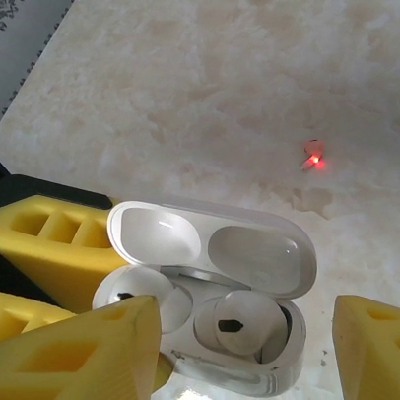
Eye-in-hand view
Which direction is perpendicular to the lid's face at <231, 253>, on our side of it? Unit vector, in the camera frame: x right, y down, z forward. [-0.39, 0.40, -0.83]
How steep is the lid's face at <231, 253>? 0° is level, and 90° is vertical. 40°
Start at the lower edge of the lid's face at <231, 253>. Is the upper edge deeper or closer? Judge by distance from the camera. closer
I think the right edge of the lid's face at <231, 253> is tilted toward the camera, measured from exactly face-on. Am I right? yes
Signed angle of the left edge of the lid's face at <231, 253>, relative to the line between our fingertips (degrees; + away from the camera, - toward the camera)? 17
